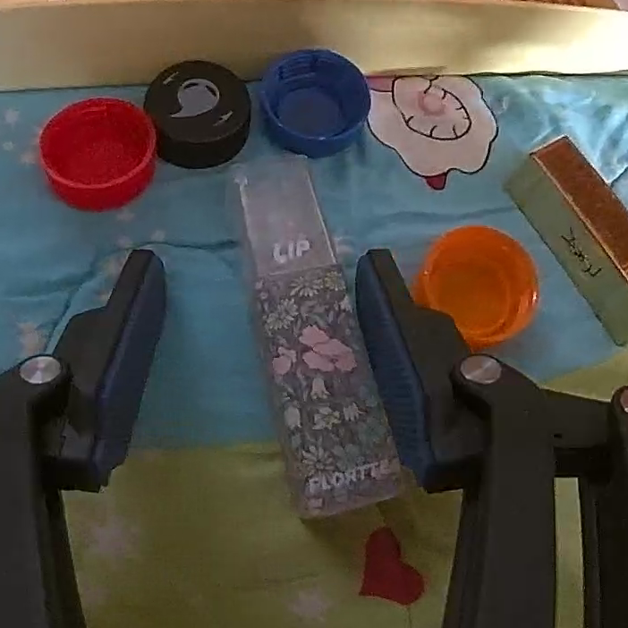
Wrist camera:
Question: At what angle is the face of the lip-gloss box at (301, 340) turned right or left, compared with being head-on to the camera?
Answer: 6 degrees right.

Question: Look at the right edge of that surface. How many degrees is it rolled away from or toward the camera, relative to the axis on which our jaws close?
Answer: 2 degrees away.

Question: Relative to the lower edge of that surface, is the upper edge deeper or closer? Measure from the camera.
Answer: Deeper.

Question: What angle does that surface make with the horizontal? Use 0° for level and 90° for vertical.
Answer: 4 degrees.

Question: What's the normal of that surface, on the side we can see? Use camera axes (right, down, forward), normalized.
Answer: [0.13, -0.34, -0.93]

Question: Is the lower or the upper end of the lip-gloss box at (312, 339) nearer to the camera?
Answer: Lower.

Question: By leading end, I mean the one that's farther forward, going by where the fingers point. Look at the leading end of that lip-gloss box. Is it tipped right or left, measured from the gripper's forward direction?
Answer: Left.

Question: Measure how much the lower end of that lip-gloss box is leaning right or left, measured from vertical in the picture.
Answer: 14 degrees right.

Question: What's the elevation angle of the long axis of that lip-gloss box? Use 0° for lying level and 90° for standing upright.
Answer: 1 degree.

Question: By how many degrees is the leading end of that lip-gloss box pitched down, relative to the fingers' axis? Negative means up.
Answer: -36

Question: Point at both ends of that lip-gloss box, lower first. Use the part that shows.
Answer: (355, 510) and (269, 166)

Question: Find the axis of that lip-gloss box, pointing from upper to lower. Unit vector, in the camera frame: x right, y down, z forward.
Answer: [0.24, 0.92, -0.30]

